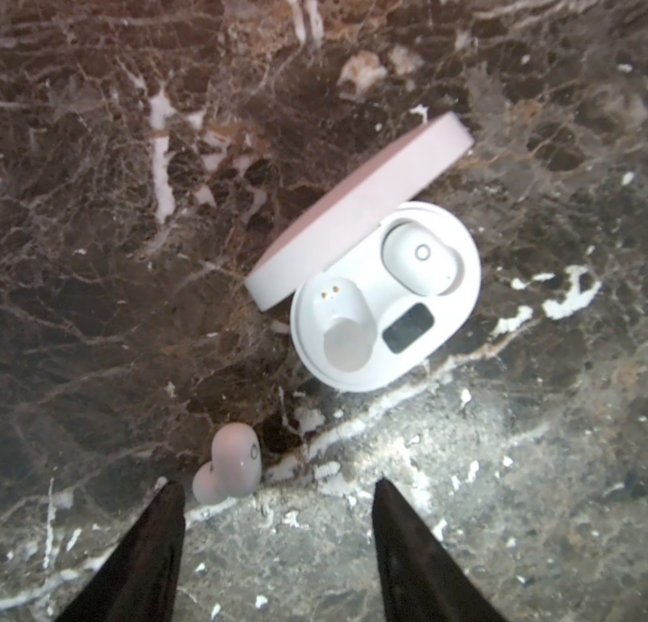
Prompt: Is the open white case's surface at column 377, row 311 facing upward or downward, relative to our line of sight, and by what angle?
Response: 4 degrees downward

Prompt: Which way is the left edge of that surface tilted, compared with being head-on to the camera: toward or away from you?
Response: toward me

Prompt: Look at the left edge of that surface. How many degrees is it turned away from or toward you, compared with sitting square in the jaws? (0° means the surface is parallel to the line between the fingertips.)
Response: 1 degree away from me

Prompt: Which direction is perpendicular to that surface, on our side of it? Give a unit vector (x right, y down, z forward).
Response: (0.14, 0.07, -0.99)

